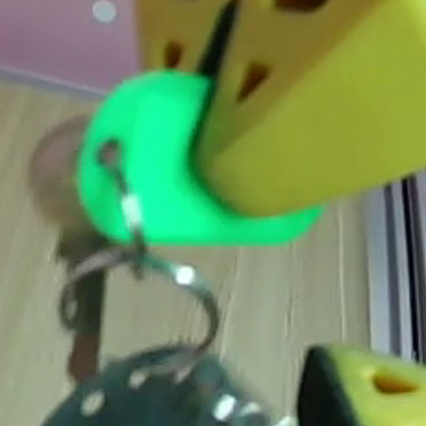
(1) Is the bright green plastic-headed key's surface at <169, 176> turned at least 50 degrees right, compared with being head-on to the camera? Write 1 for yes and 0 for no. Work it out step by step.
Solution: Normal (right, down, forward): [0.65, 0.30, -0.70]
Result: 0
